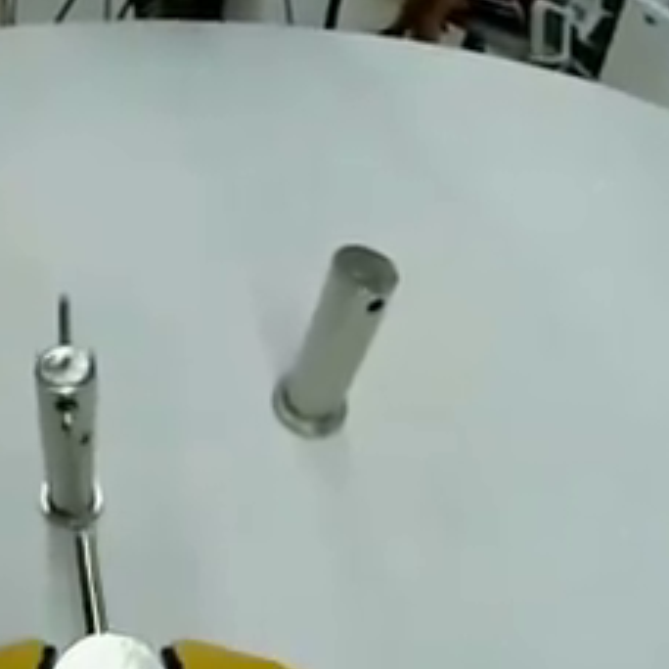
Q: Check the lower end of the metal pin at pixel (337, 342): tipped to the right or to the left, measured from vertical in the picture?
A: left
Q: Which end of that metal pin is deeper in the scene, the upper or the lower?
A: lower
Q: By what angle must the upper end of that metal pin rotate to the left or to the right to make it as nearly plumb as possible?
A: turn it 1 deg left
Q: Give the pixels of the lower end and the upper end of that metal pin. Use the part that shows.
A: (294, 431) and (376, 251)
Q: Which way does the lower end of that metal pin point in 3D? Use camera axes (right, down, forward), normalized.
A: x=-0.31, y=0.67, z=0.68
